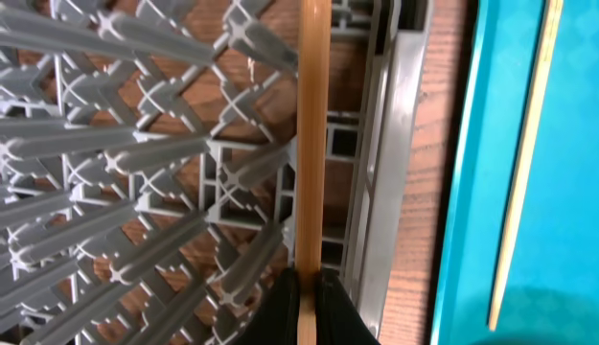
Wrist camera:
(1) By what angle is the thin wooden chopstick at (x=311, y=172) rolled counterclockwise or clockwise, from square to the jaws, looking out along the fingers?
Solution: 1° clockwise.
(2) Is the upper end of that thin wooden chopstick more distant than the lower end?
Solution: No.
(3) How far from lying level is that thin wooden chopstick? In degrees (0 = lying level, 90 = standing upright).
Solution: 3°.
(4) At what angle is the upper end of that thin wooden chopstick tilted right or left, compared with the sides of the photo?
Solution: 2° right.
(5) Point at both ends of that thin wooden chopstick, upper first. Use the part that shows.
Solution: (x=316, y=0) and (x=305, y=344)
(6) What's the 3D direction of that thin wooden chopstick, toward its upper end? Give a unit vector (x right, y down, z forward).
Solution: (0.02, -0.97, -0.24)
